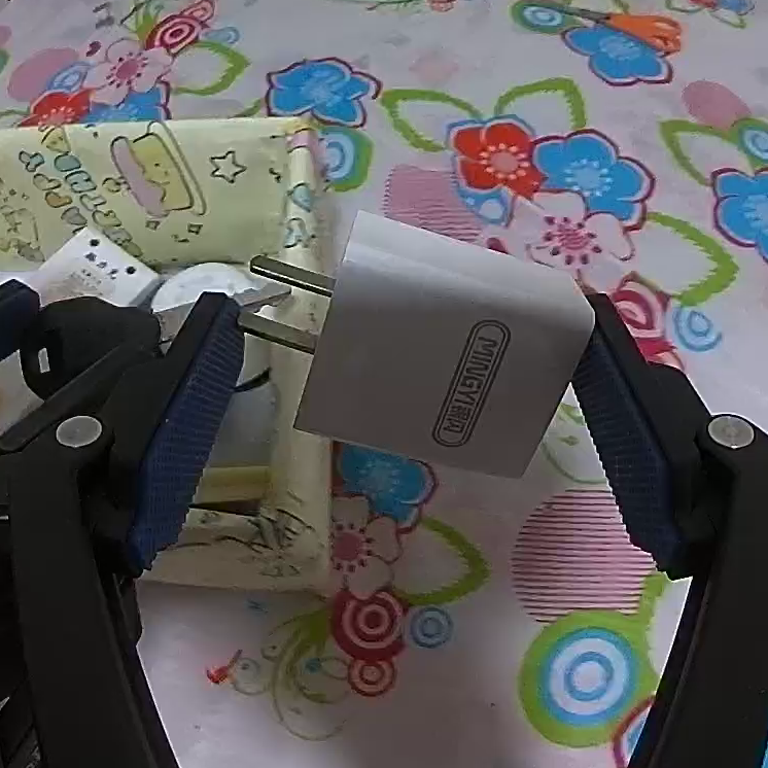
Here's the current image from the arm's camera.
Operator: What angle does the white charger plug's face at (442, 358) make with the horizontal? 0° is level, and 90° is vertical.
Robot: 57 degrees
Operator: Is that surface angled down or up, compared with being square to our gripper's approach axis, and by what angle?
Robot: 5 degrees up
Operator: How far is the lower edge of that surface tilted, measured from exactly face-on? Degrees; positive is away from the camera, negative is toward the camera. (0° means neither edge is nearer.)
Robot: 29
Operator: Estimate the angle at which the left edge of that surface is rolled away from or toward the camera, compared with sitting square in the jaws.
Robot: 1 degree away from the camera
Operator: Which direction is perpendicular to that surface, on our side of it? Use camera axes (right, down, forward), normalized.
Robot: (-0.05, 0.52, -0.85)
